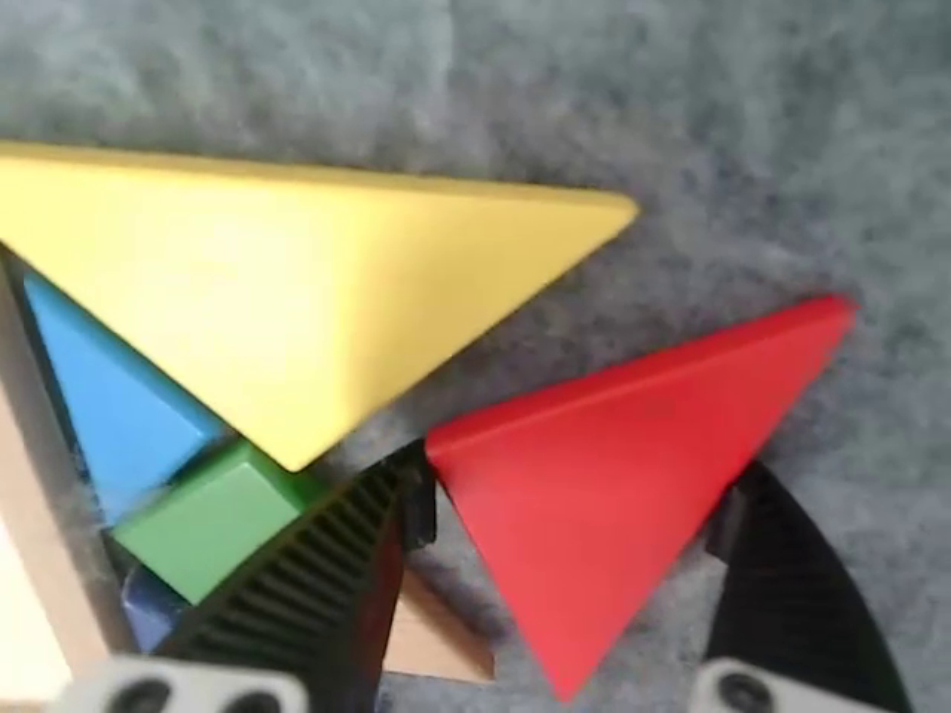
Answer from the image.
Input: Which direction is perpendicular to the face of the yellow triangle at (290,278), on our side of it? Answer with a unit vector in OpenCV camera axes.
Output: x=-0.01, y=0.50, z=-0.87
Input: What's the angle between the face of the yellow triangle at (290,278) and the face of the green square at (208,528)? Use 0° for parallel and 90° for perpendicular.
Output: 3 degrees
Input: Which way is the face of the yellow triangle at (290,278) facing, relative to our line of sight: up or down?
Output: down
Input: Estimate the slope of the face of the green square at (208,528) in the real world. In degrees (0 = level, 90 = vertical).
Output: 1 degree
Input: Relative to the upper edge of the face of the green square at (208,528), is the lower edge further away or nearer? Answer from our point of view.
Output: further away
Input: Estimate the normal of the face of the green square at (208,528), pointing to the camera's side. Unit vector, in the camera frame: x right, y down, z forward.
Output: x=-0.06, y=0.50, z=-0.87
